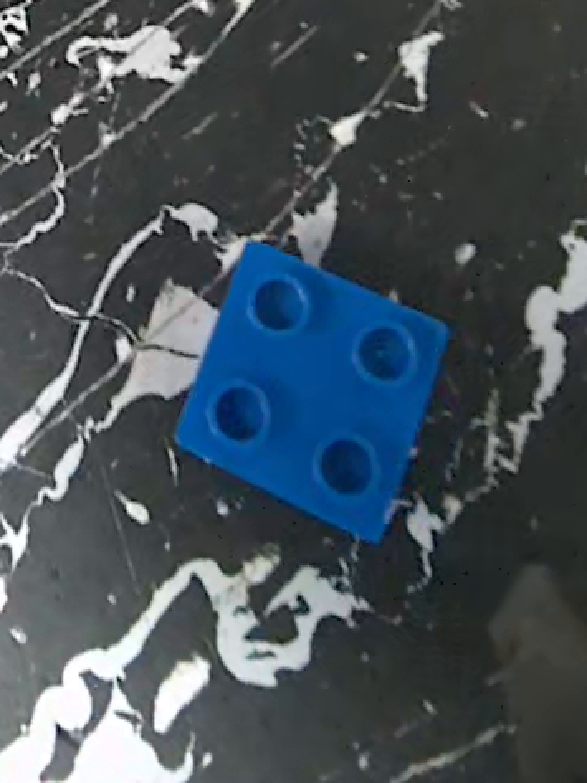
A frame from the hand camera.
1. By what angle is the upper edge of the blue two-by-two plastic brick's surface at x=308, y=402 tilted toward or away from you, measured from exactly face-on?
away from me by 2°
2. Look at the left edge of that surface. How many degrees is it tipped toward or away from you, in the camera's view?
toward me by 3°
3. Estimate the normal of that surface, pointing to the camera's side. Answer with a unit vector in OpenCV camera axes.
(0.05, -0.03, -1.00)
